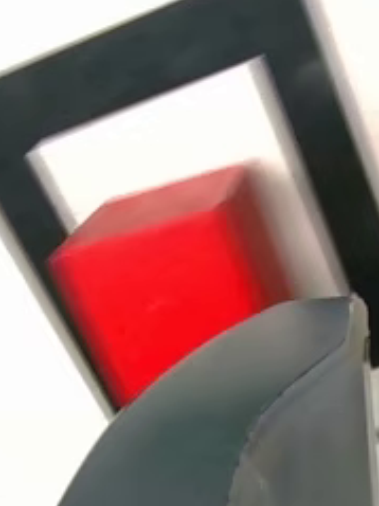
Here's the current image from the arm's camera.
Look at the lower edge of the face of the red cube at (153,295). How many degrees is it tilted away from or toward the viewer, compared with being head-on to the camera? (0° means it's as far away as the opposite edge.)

Away from the viewer by 23 deg

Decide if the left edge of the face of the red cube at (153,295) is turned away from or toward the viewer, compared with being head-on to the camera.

Away from the viewer

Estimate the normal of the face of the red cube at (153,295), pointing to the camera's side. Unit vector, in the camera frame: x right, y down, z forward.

[-0.21, 0.33, -0.92]

